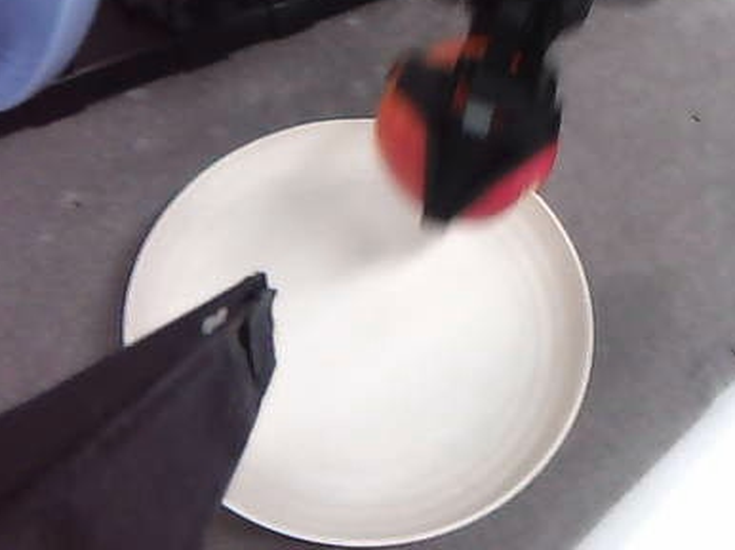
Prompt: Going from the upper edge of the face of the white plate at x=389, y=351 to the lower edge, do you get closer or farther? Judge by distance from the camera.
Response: Closer.

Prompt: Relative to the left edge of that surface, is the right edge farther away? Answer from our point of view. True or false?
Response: True.

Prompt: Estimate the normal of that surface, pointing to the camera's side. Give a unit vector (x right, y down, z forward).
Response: [0.12, -0.47, -0.87]

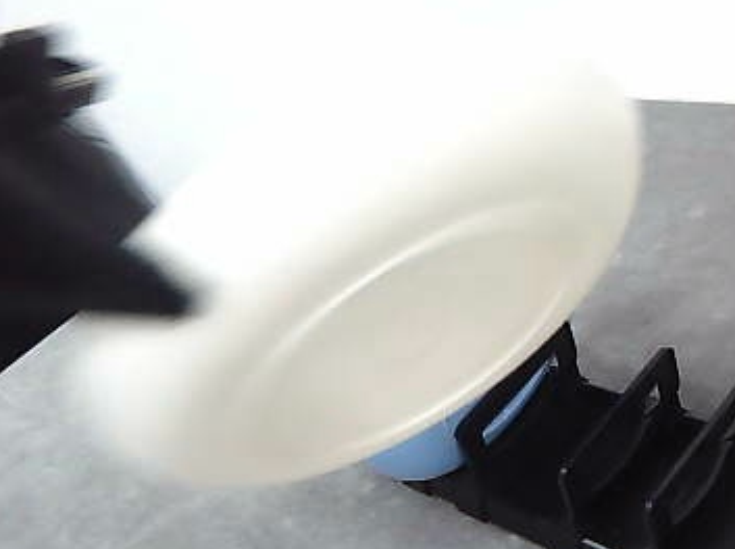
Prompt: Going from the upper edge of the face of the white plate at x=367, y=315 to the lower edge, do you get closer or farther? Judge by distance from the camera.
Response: Farther.

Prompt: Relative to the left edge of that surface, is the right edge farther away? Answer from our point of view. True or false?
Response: True.

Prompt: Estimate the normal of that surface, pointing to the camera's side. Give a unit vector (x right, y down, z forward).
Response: [0.51, 0.65, -0.56]

